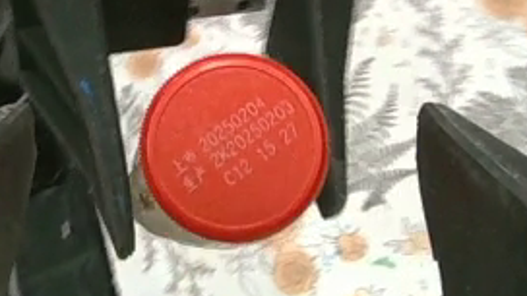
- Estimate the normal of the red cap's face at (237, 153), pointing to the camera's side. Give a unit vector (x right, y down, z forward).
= [0.07, -0.05, -1.00]
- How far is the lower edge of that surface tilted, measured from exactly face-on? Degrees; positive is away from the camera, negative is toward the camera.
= -3
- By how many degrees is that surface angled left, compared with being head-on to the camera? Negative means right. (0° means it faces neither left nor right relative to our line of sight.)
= -2
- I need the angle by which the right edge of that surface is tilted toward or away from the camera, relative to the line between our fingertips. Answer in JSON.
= {"direction": "away", "degrees": 2}
